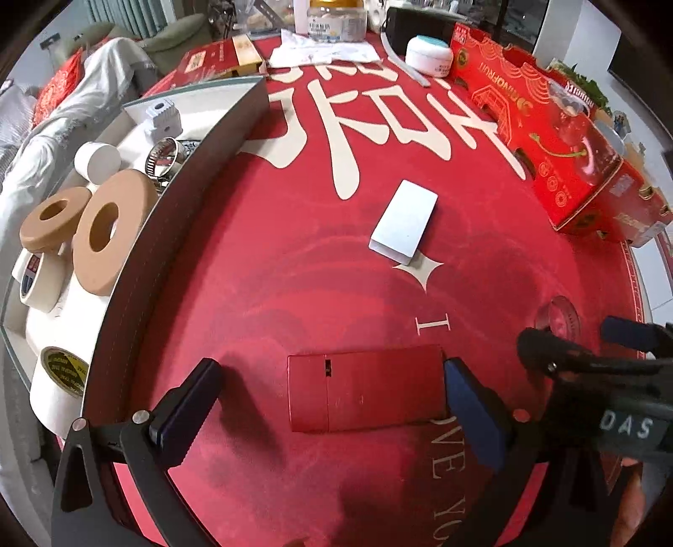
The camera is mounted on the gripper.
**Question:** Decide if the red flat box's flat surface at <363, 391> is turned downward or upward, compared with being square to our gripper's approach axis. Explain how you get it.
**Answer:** Normal (right, down, forward): [0.01, -0.40, -0.92]
Fingers: [-0.03, -0.21, 0.98]
Result: Up

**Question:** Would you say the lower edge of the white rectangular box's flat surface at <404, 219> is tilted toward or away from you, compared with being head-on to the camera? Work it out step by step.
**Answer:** Normal (right, down, forward): [0.01, -0.42, -0.91]
Result: Toward

